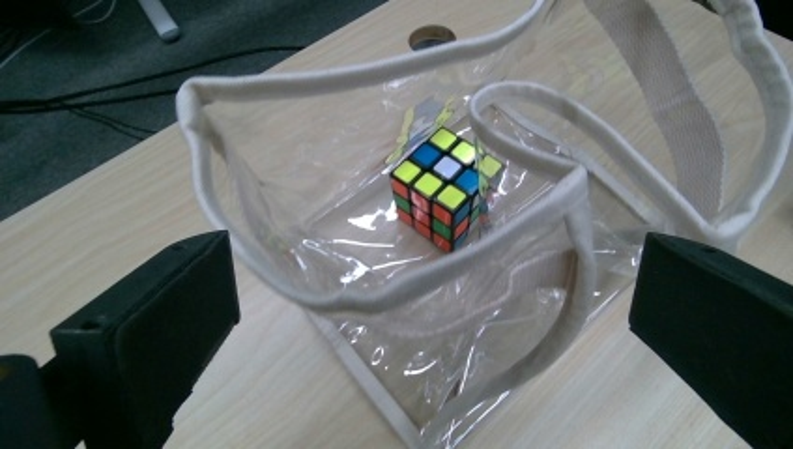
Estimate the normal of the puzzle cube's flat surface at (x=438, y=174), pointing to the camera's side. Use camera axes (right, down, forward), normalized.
(-0.09, -0.43, -0.90)
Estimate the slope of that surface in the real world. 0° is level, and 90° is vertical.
3 degrees.
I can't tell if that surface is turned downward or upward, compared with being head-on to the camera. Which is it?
Up.
